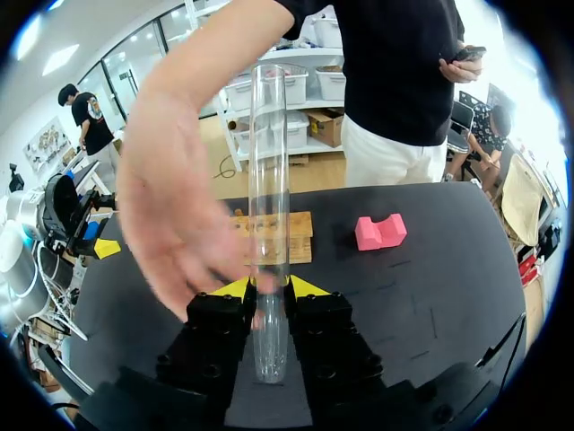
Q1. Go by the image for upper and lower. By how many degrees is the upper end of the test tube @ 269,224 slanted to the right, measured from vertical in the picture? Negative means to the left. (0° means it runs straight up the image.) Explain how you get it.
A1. Ends: upper 271,65; lower 270,383
Result: 0

